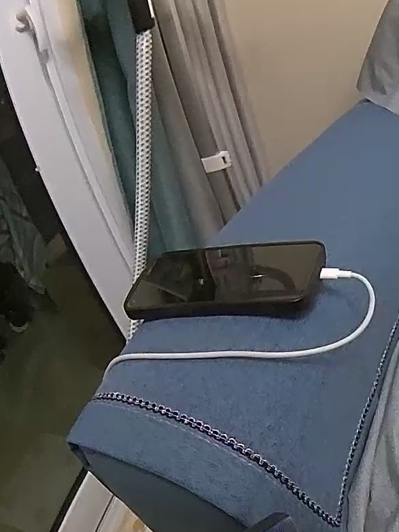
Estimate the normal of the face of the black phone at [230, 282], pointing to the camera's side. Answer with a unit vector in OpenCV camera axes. [-0.32, -0.78, -0.54]
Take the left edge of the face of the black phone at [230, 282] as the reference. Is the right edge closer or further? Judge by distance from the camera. closer
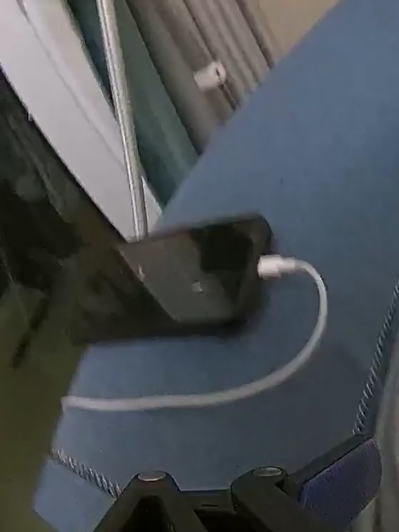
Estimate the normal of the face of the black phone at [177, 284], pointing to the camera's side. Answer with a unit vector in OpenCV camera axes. [-0.54, -0.58, -0.61]
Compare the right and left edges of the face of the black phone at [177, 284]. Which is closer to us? right
